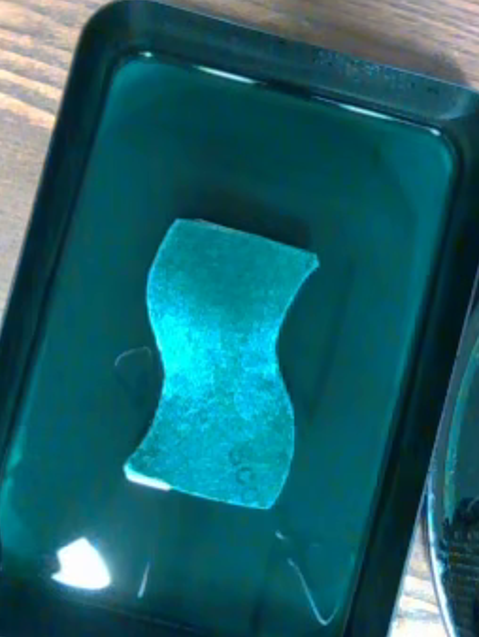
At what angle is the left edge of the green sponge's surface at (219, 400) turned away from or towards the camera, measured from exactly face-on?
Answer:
1 deg towards
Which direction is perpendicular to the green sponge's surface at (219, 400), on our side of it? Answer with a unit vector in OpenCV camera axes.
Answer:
x=0.05, y=0.02, z=-1.00
